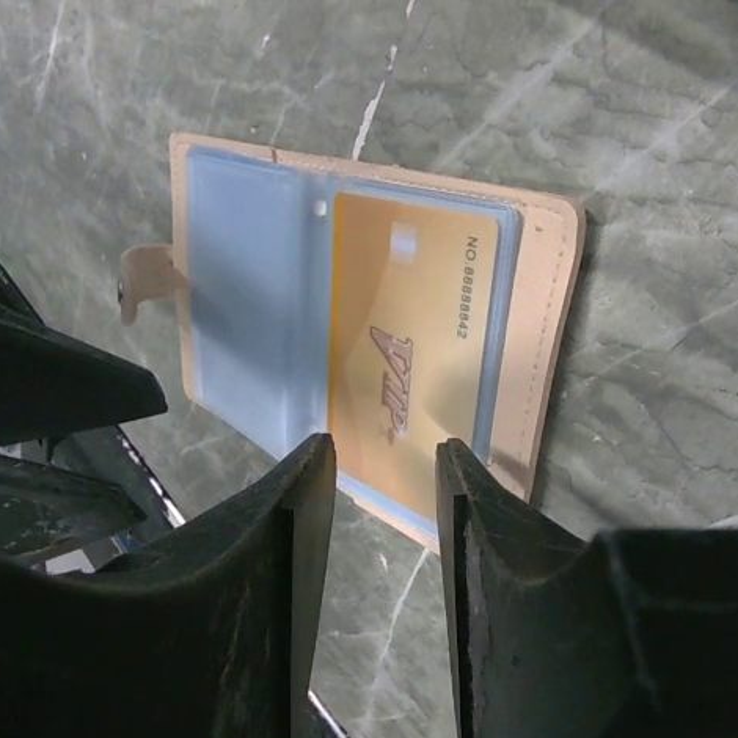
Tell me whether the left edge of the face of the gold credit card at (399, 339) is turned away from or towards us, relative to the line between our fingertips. away
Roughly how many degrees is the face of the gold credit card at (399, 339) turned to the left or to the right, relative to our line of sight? left by 42 degrees
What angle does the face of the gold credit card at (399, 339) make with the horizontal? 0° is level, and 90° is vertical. 1 degree
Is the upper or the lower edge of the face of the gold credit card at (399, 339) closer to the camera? upper
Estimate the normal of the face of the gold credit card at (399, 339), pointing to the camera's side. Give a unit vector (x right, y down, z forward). x=-0.69, y=0.23, z=-0.68
